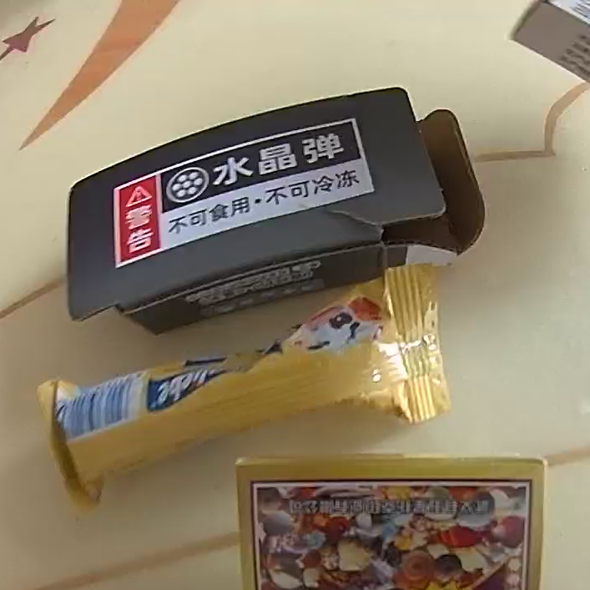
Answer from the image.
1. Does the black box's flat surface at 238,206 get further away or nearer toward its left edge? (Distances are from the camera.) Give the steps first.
Normal (right, down, forward): (-0.17, -0.34, -0.93)
Result: Further away.
